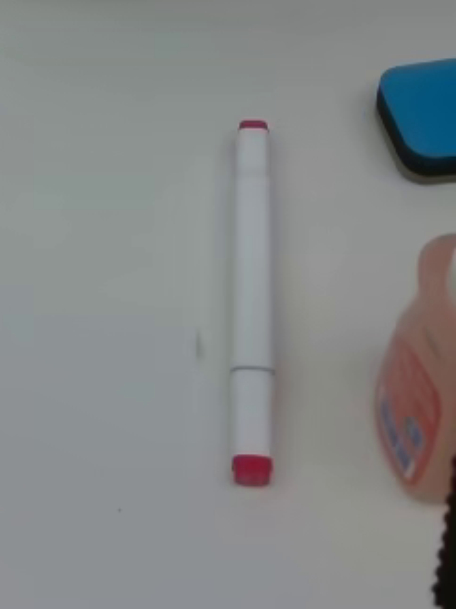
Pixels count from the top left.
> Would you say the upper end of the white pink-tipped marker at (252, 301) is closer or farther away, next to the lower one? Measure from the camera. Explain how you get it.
Ends: upper (252, 121); lower (253, 486)
Axis, lower to upper (right, down, forward): (0.02, -0.82, 0.57)
Result: Farther away
